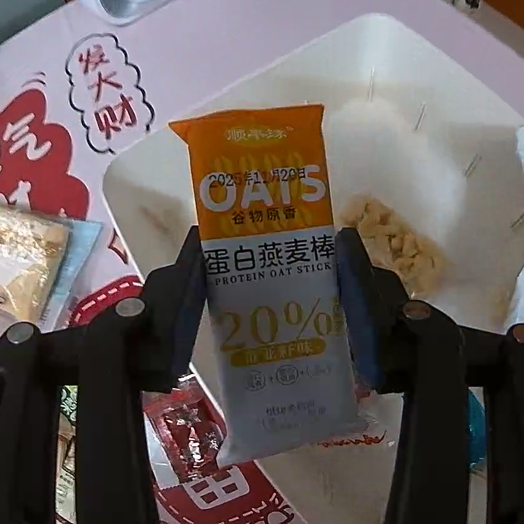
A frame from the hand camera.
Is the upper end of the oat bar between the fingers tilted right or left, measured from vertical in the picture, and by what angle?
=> Left by 6 degrees.
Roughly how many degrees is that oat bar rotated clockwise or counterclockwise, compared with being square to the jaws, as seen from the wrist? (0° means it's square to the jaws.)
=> Counterclockwise by 7 degrees.
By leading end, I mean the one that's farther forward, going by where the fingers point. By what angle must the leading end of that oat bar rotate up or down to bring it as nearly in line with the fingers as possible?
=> Turn it down by 60 degrees.
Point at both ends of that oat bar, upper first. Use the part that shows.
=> (255, 107) and (293, 461)
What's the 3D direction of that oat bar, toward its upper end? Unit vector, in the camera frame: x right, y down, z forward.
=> [-0.10, -0.99, -0.05]
